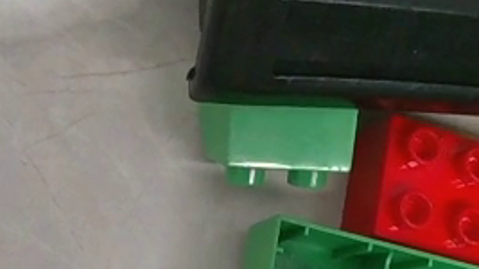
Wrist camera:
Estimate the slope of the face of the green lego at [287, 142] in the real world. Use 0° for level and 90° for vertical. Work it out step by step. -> Normal (right, down, forward): (0.29, 0.13, -0.95)
Up: (0.33, -0.25, -0.91)
Result: 22°
